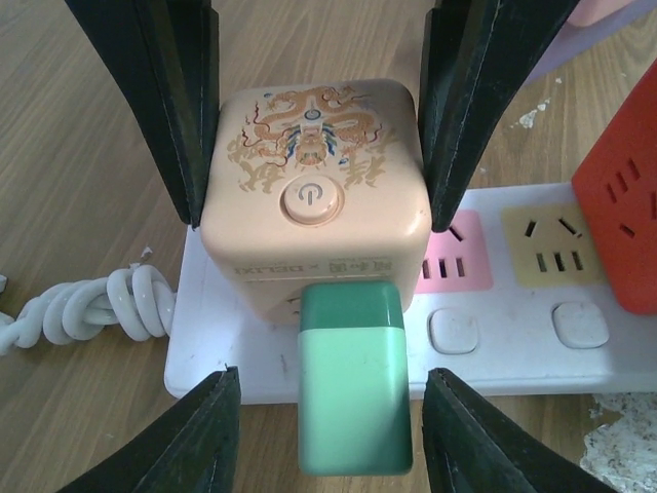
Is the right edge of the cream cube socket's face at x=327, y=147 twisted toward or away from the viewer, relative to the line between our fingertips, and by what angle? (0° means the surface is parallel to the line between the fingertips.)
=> Toward the viewer by 4°.
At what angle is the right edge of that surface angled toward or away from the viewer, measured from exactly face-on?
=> Toward the viewer by 7°.
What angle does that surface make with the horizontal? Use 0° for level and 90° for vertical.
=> 1°.
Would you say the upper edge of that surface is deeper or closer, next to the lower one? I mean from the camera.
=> Deeper.
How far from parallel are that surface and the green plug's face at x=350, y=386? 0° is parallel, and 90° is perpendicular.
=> 2°.
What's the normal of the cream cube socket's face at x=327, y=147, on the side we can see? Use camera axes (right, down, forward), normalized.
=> x=-0.09, y=-0.46, z=-0.88
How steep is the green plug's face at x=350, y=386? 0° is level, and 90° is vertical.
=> 2°.
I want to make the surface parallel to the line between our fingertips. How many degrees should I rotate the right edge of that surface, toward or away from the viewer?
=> Turn it away from the viewer by 5°.
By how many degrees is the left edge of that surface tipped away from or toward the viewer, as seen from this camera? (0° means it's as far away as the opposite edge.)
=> Away from the viewer by 3°.
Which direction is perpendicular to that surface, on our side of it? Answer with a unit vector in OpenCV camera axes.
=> x=-0.10, y=-0.43, z=-0.90
